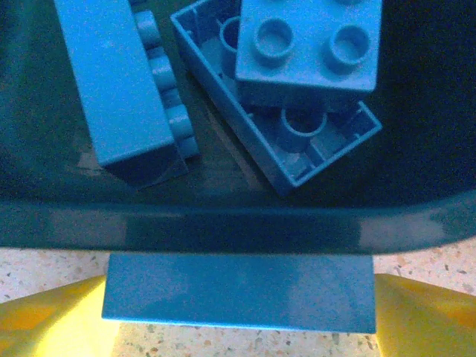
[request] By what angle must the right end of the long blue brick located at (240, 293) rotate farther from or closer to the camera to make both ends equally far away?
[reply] 0 degrees
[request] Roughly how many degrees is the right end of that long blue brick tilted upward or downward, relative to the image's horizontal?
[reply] 0 degrees
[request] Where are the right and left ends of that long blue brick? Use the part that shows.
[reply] (376, 293) and (103, 291)
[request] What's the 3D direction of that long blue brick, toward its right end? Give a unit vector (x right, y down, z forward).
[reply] [1.00, 0.00, -0.01]
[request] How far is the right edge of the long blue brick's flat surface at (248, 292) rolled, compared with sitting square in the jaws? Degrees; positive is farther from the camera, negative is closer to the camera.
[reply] 0
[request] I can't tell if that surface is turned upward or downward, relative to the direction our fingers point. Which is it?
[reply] upward
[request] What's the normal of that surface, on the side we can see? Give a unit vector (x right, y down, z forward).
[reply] [-0.01, -0.20, -0.98]
